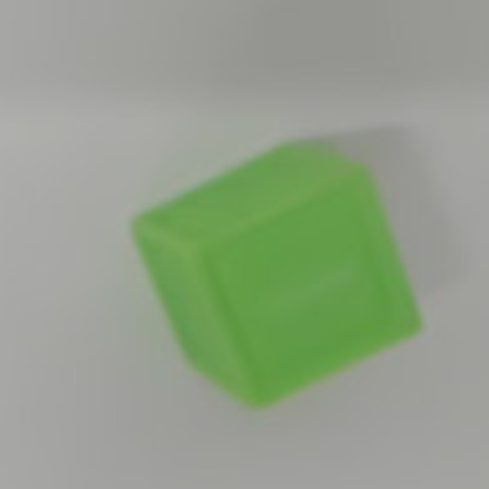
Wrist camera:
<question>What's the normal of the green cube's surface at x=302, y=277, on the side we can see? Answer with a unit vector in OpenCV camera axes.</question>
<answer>(0.33, 0.16, -0.93)</answer>
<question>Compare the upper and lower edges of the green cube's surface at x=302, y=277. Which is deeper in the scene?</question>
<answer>the lower edge</answer>
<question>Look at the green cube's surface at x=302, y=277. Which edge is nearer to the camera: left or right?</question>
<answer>the left edge</answer>
